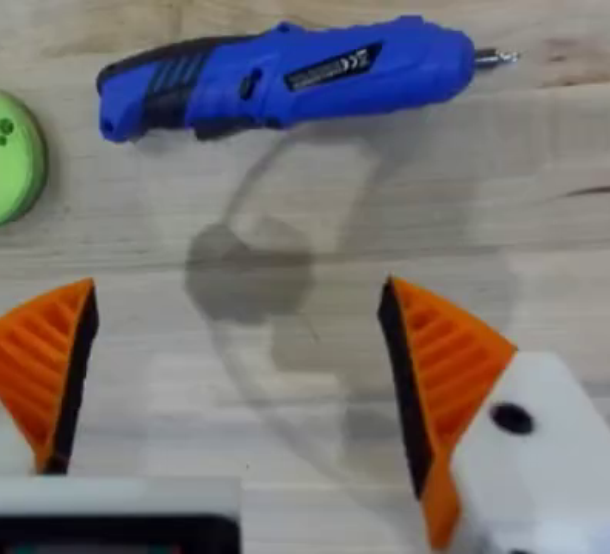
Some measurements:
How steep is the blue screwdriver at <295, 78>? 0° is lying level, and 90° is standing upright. 4 degrees
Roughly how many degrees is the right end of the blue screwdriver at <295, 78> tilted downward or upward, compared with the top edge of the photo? 7 degrees up
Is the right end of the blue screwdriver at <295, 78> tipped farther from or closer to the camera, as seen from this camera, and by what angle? 6 degrees closer
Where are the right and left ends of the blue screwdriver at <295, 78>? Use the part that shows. <518, 49> and <95, 104>
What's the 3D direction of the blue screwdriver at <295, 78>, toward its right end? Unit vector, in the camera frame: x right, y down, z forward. x=0.99, y=-0.05, z=-0.10
